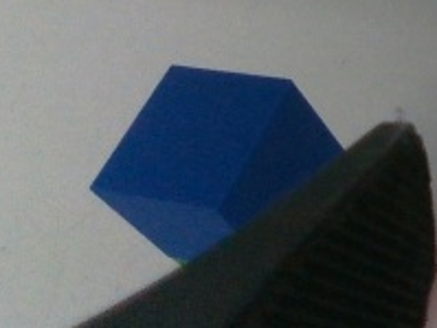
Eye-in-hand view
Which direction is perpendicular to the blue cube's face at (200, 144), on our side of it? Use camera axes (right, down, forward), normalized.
x=-0.45, y=-0.45, z=-0.77

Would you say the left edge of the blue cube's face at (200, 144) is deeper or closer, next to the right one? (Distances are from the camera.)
deeper

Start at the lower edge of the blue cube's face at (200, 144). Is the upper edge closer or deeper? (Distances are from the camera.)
deeper

